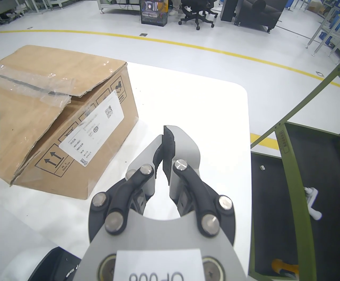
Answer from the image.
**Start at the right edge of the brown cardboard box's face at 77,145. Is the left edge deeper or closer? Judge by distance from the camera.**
Closer.

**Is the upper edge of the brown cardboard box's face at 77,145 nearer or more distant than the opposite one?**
Nearer.

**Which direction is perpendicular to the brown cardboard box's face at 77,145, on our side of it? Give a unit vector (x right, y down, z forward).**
(0.93, 0.33, -0.15)

